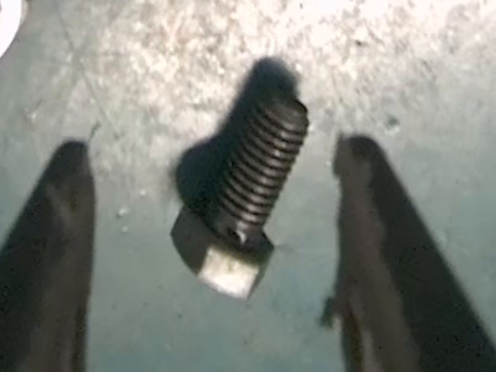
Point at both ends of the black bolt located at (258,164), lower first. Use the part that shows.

(224,238) and (290,93)

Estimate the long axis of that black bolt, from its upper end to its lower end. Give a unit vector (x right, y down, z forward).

x=-0.45, y=0.82, z=0.35

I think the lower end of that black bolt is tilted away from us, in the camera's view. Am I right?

yep

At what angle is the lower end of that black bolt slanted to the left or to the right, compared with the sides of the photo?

left by 25 degrees

